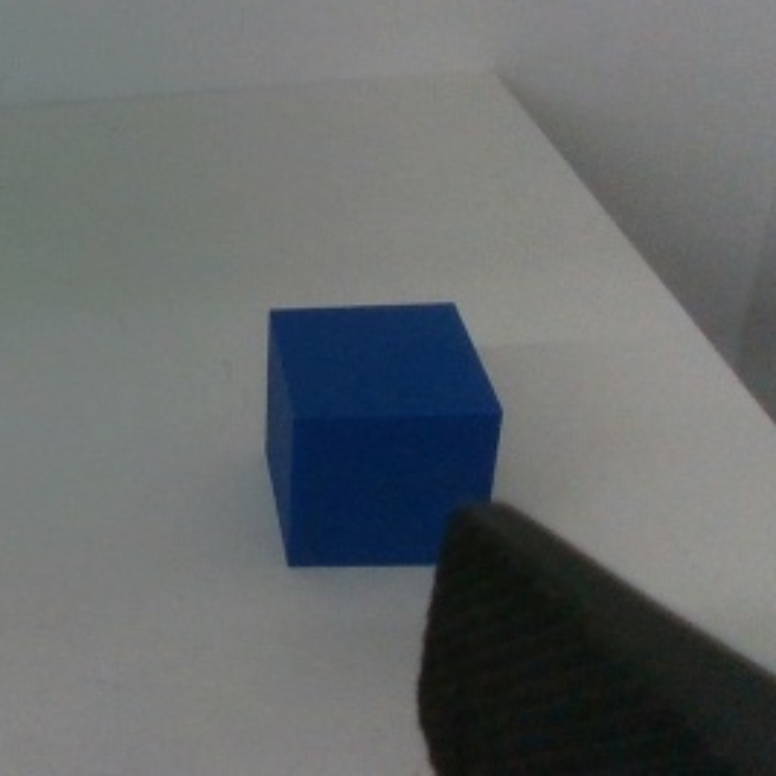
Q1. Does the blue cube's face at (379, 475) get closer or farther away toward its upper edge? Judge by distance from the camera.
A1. closer

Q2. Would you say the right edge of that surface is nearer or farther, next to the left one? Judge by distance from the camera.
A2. farther

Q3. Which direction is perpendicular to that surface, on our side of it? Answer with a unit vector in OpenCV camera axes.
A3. (0.19, 0.58, -0.79)

